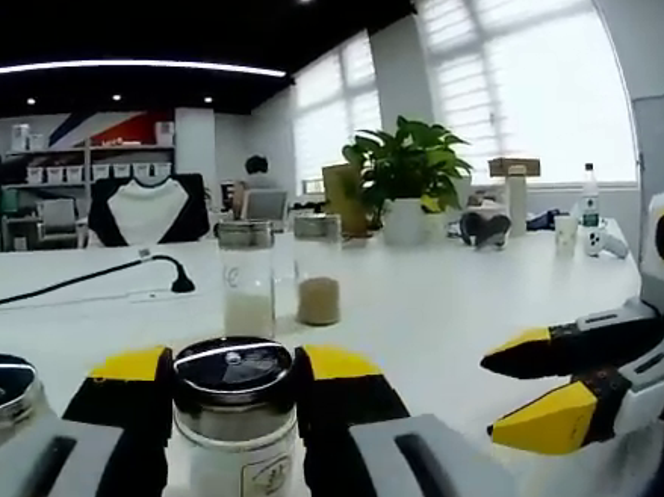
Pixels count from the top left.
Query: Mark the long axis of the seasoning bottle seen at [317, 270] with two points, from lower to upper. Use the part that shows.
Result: [318, 325] and [315, 214]
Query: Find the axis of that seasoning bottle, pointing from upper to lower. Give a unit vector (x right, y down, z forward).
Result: x=0.04, y=0.98, z=0.18
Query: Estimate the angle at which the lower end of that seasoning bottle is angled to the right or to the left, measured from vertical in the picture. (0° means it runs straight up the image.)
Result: 2 degrees right.
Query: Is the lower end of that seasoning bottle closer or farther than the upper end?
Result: Farther.
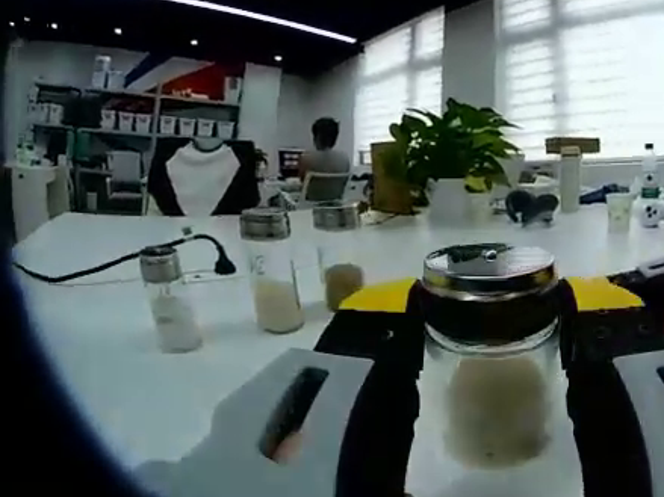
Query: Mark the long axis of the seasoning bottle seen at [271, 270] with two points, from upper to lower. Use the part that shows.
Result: [263, 207] and [285, 333]
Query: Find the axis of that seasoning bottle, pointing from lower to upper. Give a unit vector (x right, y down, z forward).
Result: x=-0.07, y=-0.96, z=-0.25
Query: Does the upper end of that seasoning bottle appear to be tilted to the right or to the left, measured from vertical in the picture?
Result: Left.
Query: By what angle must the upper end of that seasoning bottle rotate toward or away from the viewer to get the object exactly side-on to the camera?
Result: Turn it 19 degrees away from the viewer.
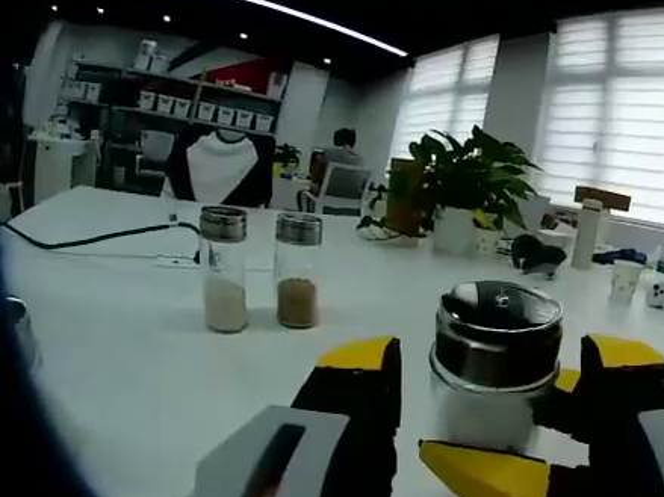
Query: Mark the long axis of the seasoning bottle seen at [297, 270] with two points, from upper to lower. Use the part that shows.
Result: [301, 213] and [297, 327]
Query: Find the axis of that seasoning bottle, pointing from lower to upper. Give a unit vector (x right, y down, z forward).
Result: x=0.11, y=-0.96, z=-0.24
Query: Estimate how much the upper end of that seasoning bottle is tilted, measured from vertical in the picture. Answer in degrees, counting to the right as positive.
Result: 2
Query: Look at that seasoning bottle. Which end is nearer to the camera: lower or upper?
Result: Upper.
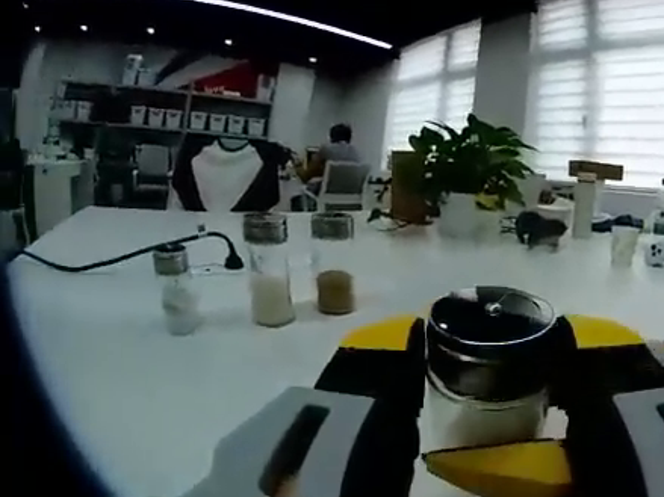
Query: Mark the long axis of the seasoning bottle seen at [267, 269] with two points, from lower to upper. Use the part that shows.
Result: [276, 325] and [264, 213]
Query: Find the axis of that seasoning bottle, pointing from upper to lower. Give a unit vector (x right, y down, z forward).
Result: x=0.01, y=0.97, z=0.26
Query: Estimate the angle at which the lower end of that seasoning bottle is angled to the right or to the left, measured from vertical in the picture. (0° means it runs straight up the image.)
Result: 6 degrees right.
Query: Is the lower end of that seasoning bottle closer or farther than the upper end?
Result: Farther.
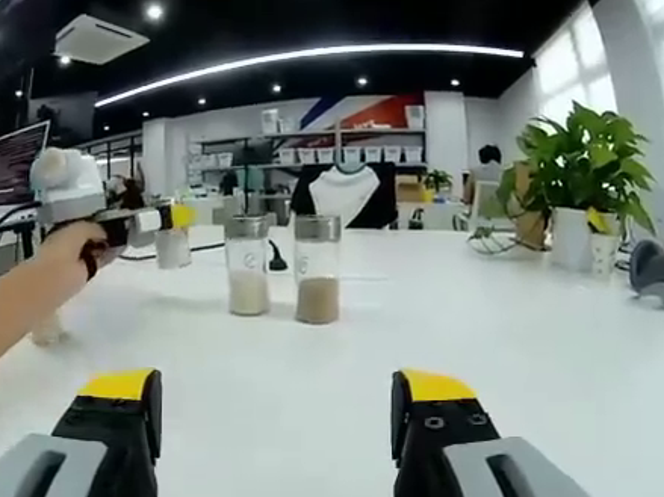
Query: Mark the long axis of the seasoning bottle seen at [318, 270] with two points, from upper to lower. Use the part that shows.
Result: [317, 216] and [318, 324]
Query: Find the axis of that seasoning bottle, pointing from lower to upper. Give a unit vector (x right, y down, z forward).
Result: x=-0.01, y=-0.98, z=-0.20
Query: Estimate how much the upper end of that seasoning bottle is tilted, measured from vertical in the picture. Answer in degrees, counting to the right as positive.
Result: -1
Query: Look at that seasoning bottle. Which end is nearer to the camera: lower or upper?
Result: Upper.
